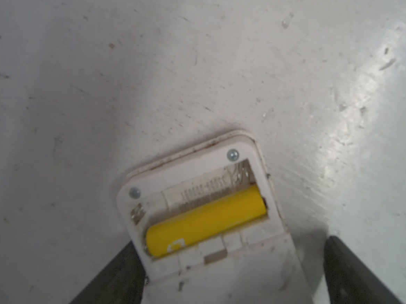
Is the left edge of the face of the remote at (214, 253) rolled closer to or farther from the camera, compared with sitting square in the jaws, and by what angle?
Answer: 3° farther from the camera
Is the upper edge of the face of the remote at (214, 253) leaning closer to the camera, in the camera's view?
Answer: Yes
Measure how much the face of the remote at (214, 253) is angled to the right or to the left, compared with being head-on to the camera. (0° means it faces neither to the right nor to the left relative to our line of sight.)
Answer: 6° to the left
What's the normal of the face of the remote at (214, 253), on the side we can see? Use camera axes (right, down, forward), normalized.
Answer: [-0.15, 0.10, -0.98]
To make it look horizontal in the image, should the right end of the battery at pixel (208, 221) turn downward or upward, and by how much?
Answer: Turn it 23° downward
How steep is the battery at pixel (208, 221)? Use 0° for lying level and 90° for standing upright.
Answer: 4°
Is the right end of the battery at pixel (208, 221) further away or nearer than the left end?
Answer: Nearer
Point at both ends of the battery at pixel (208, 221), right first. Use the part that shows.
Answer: (263, 198) and (146, 248)
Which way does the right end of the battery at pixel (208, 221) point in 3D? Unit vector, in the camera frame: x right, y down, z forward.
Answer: [0.92, -0.37, -0.16]
